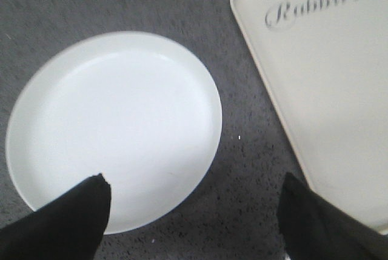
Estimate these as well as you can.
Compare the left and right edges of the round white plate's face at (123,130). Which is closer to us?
right
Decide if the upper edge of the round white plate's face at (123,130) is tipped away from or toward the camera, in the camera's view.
away
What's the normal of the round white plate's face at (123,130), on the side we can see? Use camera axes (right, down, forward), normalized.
x=-0.12, y=-0.35, z=-0.93
